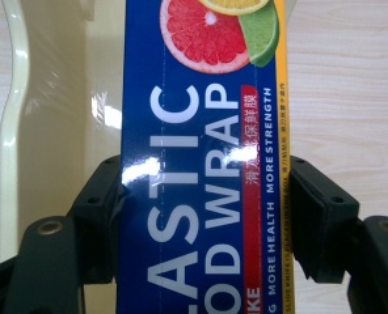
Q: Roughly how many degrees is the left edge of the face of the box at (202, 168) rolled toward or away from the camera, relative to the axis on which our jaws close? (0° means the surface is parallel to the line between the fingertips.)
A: Toward by 2 deg.
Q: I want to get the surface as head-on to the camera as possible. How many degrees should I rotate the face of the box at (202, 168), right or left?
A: Turn it left by 7 deg.
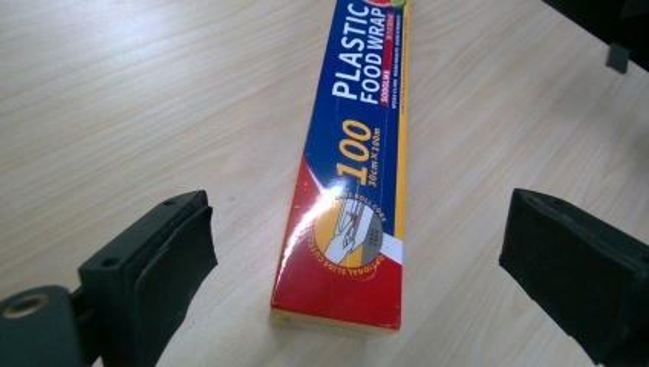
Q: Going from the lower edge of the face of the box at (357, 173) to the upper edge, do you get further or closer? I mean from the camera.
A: Further.
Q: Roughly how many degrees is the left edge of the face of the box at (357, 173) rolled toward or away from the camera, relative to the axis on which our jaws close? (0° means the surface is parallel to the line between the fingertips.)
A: Toward by 10 deg.
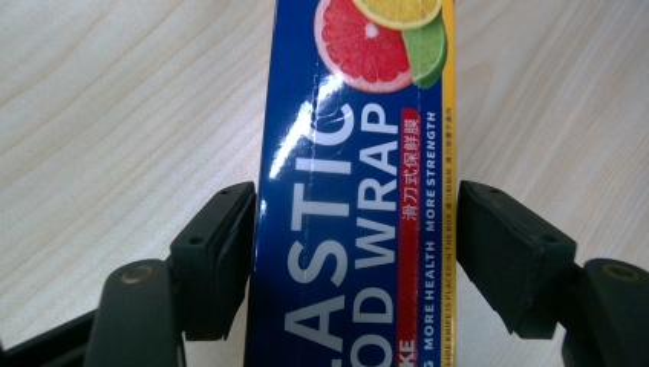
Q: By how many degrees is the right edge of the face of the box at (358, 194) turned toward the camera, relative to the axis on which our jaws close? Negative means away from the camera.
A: -8
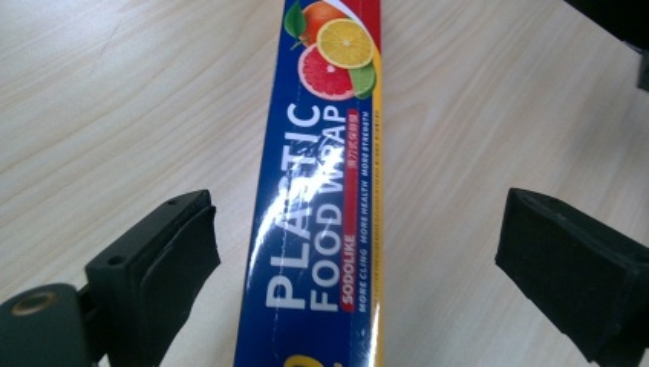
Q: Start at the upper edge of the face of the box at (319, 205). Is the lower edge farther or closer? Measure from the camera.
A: Closer.
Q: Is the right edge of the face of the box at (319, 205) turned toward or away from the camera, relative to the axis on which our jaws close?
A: Away.
